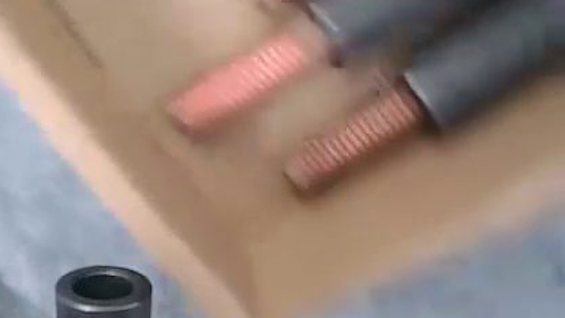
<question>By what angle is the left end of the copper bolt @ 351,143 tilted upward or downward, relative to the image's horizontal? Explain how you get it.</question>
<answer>Ends: left 291,184; right 416,99
Result: Downward by 34°</answer>
